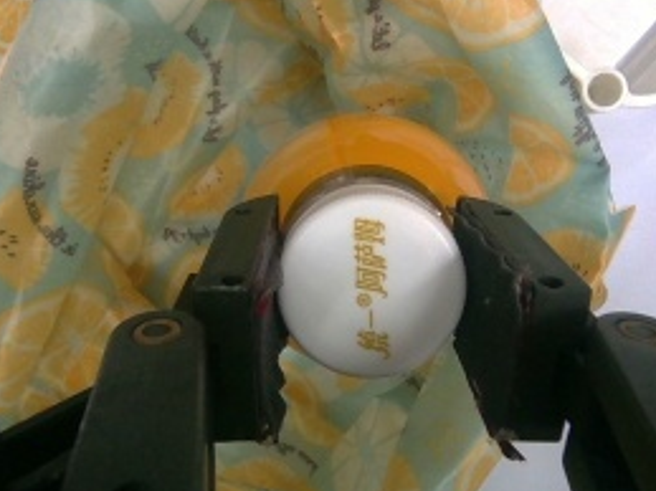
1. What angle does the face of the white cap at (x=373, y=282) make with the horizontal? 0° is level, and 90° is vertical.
4°
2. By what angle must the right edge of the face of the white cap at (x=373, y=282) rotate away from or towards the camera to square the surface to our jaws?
turn it 3° away from the camera
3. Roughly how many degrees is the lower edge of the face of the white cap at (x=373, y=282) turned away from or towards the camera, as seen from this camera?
17° away
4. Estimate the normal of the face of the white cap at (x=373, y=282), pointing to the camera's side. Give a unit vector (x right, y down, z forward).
[-0.03, 0.22, -0.97]
